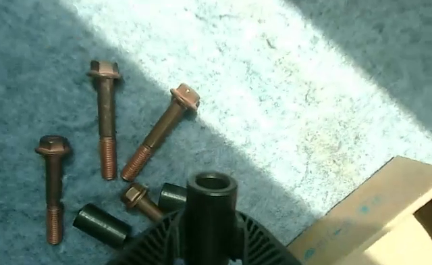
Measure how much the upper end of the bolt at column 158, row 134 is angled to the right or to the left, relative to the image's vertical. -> 37° right
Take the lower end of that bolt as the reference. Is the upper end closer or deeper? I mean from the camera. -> Closer
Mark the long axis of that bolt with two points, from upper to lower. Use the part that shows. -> column 191, row 89 and column 124, row 179
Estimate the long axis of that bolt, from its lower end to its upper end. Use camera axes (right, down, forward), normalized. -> x=0.62, y=-0.76, z=-0.19
